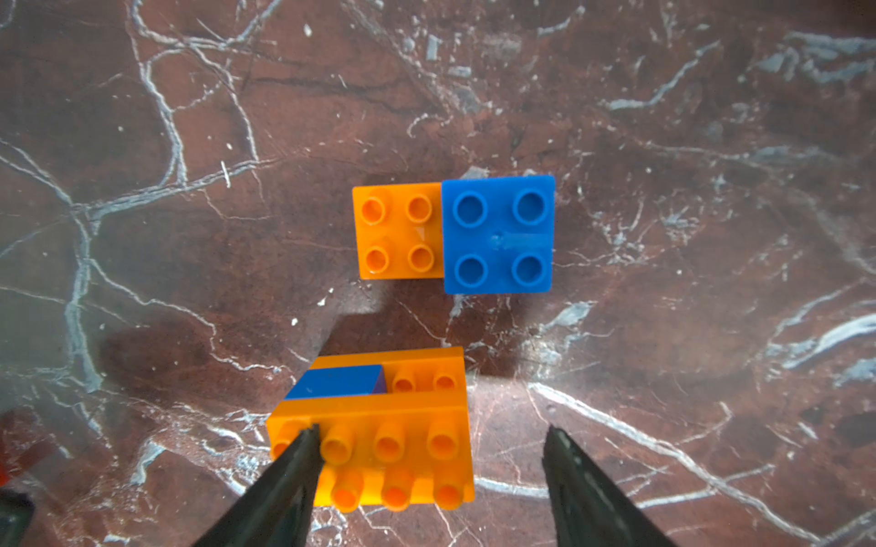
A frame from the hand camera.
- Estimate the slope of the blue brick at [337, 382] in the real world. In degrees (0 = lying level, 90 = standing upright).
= 4 deg
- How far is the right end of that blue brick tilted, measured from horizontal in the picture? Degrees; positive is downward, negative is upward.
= -6
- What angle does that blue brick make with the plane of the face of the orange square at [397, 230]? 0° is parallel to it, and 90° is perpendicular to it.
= 6 deg
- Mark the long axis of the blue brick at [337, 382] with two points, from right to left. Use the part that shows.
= [386, 377] and [285, 388]
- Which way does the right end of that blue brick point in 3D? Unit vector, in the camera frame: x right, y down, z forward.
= (0.99, -0.10, 0.00)
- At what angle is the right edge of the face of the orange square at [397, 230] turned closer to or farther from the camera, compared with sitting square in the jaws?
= 5 deg closer to the camera
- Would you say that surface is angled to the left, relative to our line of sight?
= Yes
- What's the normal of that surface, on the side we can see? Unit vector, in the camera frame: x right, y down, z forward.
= (-0.08, 0.23, -0.97)
